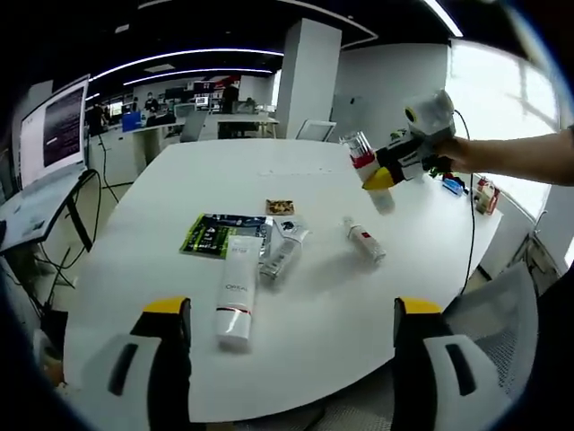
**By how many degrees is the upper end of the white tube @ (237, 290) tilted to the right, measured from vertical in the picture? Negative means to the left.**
8

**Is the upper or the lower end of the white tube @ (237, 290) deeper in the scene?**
upper

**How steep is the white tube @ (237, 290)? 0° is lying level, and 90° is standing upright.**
5 deg

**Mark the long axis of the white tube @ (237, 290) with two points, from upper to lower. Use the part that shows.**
(246, 235) and (230, 345)

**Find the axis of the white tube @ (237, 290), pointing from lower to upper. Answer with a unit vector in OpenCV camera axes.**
x=-0.07, y=-0.49, z=0.87

